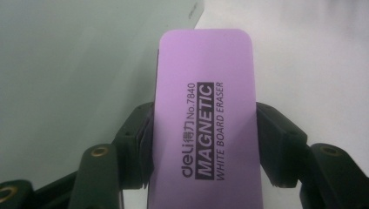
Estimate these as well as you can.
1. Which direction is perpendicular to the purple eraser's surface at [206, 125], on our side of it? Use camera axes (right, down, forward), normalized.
(-0.03, -0.19, -0.98)
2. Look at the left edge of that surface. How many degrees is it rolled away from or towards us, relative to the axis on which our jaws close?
2 deg away
